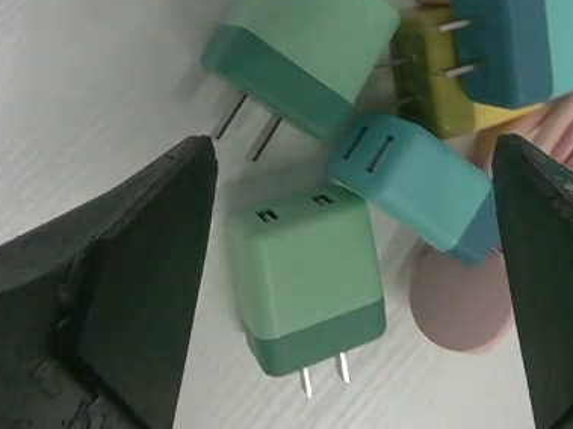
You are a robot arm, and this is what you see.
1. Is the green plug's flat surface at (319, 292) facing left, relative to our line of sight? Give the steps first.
Normal (right, down, forward): [0.35, 0.27, -0.90]
Result: no
